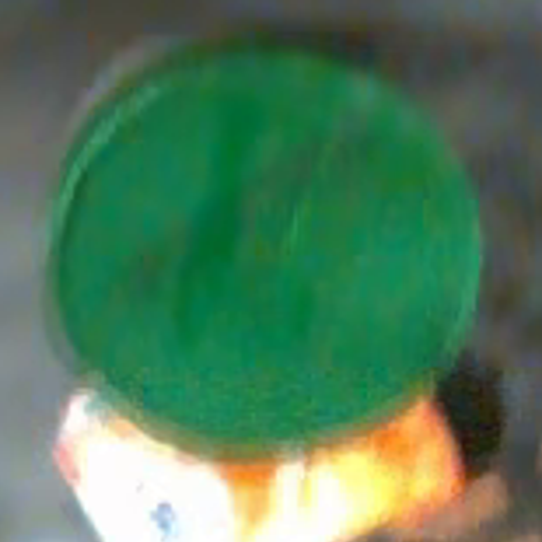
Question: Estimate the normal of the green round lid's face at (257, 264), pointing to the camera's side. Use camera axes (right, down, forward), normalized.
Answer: (0.06, 0.29, -0.95)

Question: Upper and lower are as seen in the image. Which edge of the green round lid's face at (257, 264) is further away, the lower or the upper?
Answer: lower

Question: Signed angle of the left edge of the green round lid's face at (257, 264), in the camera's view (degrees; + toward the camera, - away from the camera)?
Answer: 3

